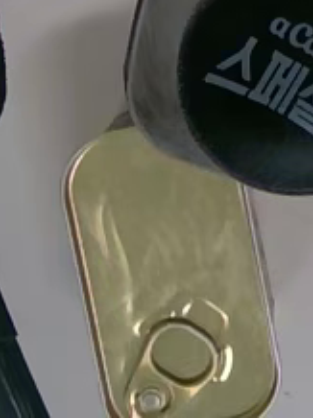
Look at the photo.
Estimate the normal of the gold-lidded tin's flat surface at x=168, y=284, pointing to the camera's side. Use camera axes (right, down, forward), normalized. (-0.14, 0.36, -0.92)
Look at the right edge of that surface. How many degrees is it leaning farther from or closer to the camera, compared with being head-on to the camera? closer by 8 degrees
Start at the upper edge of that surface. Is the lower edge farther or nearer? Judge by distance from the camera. farther
